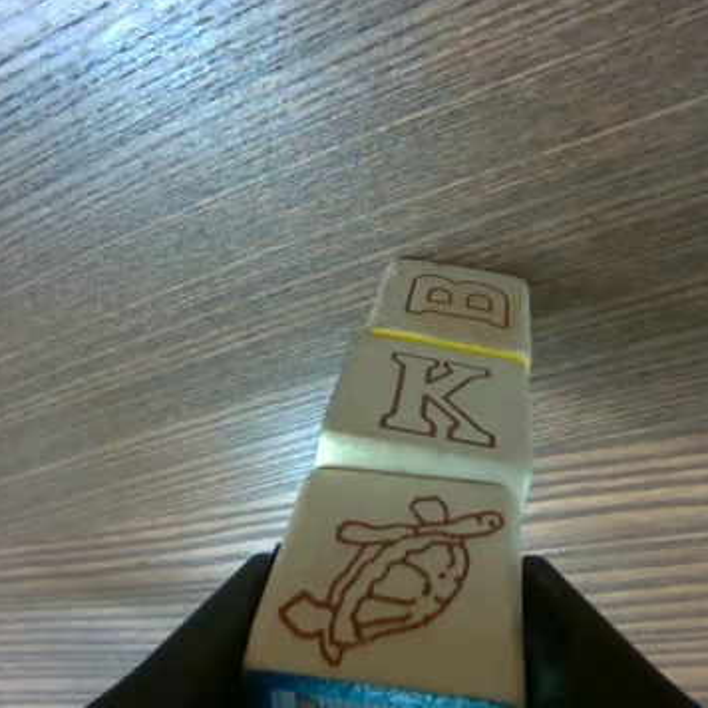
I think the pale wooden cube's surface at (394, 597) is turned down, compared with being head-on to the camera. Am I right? no
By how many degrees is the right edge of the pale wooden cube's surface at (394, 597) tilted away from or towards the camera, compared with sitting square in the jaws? away by 4°
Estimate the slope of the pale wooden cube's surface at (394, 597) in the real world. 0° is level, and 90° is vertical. 84°
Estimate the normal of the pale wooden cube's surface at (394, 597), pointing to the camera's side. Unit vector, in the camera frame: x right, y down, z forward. (0.02, -0.77, -0.64)
